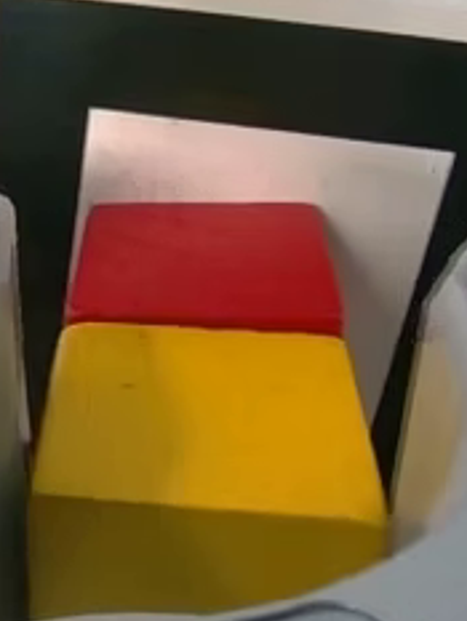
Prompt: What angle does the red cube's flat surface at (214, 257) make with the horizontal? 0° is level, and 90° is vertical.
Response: 90°

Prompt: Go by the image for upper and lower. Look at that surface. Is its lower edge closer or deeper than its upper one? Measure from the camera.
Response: closer

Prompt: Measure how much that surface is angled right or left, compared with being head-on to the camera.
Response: right by 5°

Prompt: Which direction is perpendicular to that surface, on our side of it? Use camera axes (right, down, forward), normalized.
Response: [0.05, -0.87, -0.48]

